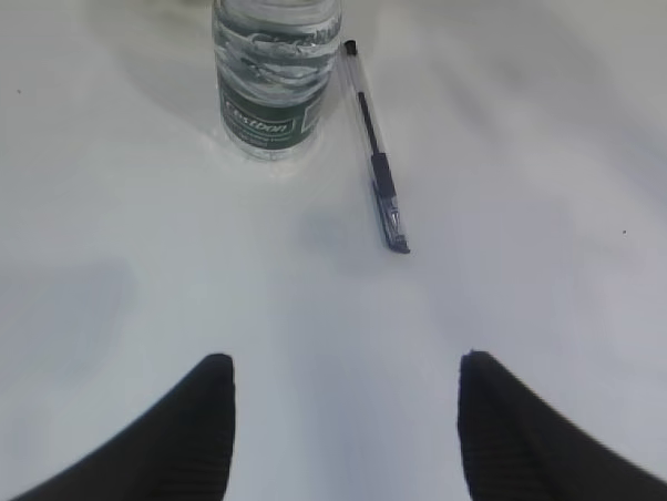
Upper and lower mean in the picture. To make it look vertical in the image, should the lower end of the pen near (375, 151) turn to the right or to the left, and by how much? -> turn it to the left by 13°
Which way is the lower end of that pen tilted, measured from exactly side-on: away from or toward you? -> toward me
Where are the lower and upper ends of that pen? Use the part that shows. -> (399, 255) and (349, 40)
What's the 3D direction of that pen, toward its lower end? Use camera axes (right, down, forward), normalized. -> (0.19, 0.95, -0.24)
